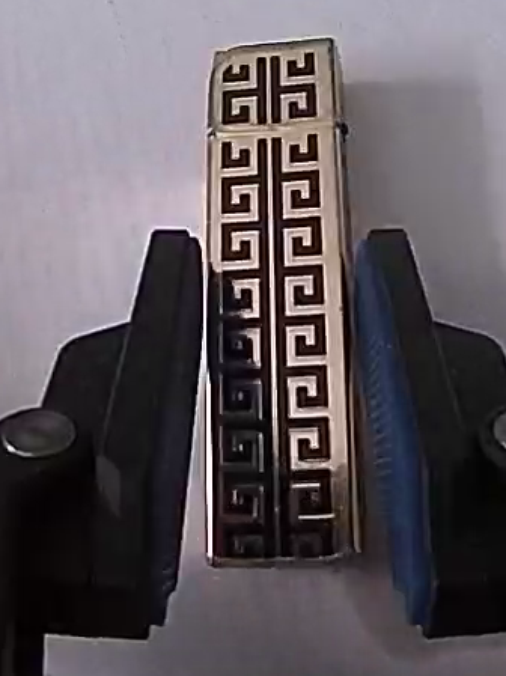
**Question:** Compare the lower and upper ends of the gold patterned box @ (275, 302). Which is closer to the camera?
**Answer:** Lower.

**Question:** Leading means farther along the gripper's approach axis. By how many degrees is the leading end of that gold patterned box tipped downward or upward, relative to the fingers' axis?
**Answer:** Up by 44°.

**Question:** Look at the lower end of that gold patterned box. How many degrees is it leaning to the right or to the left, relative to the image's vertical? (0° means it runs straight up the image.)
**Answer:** Right by 1°.

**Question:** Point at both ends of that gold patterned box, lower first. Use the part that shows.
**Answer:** (277, 562) and (273, 40)

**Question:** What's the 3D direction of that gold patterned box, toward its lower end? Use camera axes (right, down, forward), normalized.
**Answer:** (0.00, 0.98, -0.21)

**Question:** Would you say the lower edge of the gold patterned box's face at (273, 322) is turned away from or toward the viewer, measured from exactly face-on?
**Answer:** Toward.

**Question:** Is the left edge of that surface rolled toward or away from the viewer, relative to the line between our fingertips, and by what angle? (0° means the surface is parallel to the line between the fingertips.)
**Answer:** Away by 11°.

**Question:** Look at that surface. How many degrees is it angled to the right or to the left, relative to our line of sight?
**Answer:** Left by 11°.

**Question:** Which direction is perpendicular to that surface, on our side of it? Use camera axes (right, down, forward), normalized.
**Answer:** (-0.21, -0.20, -0.96)

